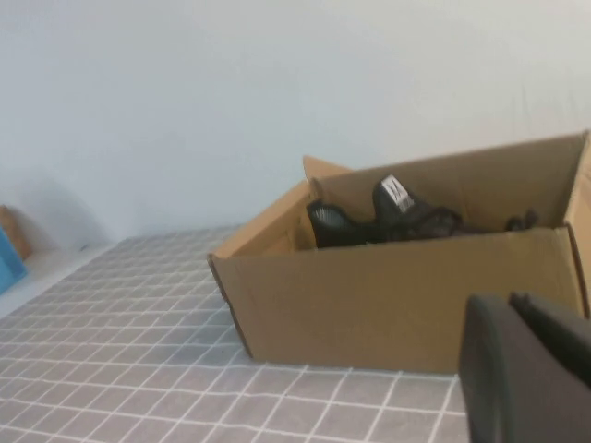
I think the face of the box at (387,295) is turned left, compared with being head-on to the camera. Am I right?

Yep

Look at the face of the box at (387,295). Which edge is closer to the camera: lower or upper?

Upper

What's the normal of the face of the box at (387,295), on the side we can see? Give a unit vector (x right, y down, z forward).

(-0.47, 0.43, -0.77)

